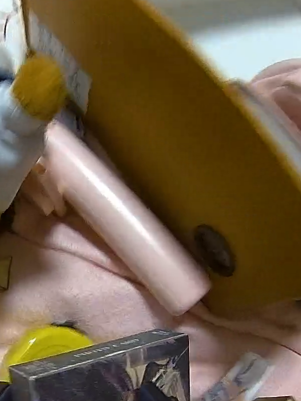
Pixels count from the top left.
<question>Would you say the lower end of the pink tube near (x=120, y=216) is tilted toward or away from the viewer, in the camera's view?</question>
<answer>Toward</answer>
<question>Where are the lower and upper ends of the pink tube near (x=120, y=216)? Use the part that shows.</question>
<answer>(x=193, y=305) and (x=42, y=131)</answer>
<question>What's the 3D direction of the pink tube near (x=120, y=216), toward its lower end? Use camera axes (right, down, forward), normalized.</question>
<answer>x=0.65, y=0.74, z=-0.15</answer>
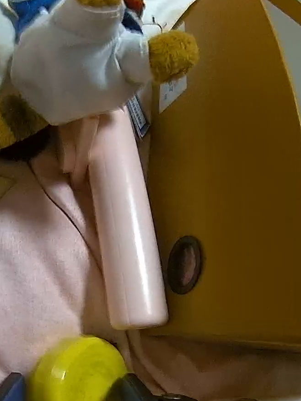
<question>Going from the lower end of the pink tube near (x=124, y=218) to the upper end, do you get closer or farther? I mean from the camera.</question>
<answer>Farther</answer>
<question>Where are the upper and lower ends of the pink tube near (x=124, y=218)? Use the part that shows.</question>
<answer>(x=107, y=110) and (x=138, y=328)</answer>
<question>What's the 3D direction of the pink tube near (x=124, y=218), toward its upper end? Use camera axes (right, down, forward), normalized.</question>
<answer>x=-0.15, y=-0.93, z=0.35</answer>
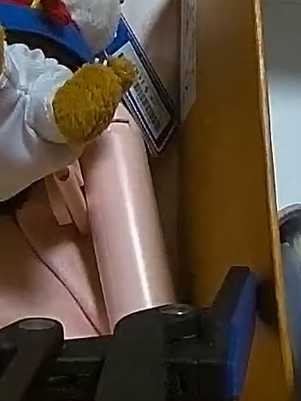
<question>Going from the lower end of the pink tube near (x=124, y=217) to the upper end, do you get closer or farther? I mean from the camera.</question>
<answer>Farther</answer>
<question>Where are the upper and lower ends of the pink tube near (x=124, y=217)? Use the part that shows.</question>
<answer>(x=110, y=110) and (x=142, y=325)</answer>
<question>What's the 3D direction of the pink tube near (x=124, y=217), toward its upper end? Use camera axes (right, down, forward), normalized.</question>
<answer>x=-0.14, y=-0.94, z=0.30</answer>
